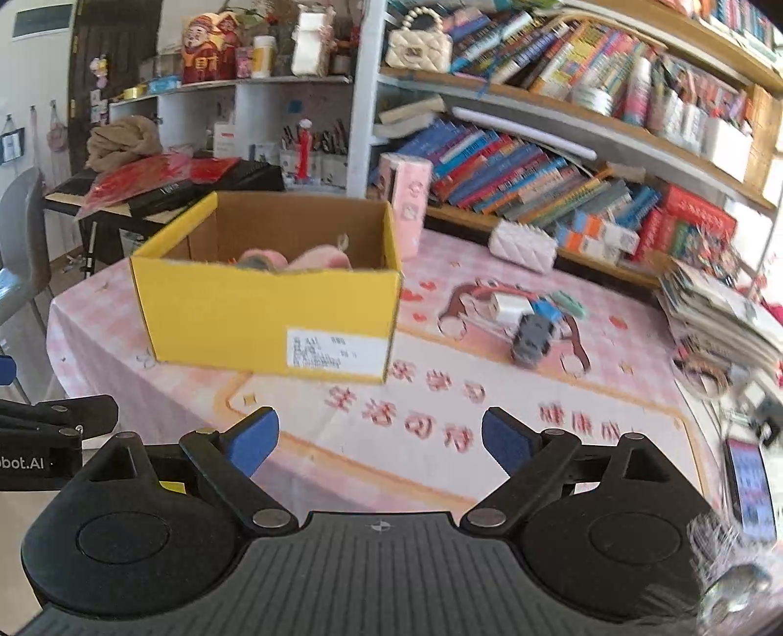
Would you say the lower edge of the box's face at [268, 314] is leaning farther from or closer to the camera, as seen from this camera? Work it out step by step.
Normal (right, down, forward): x=0.06, y=0.56, z=-0.83
Result: farther

